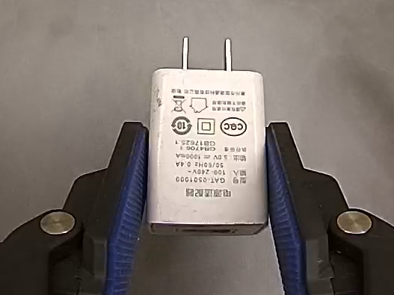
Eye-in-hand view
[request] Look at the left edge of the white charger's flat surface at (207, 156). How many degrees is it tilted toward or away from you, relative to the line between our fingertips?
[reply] 7° toward me.
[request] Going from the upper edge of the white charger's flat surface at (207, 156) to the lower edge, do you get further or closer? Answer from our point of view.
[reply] Closer.
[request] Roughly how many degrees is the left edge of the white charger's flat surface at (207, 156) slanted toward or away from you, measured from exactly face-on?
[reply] 9° toward me.
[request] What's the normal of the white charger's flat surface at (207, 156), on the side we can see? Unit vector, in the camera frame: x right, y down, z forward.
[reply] x=0.12, y=-0.26, z=-0.96
